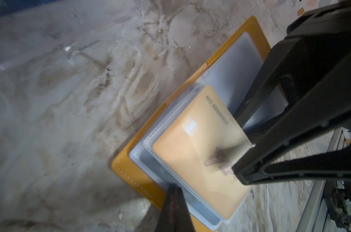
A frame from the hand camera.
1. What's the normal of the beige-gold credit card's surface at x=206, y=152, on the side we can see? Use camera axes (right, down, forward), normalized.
x=0.31, y=0.05, z=-0.95
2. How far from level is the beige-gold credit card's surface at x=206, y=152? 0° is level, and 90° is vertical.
22 degrees
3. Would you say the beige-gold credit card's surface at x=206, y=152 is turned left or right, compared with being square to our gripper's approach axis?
right
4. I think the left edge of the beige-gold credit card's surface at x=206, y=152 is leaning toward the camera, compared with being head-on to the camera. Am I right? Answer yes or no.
yes
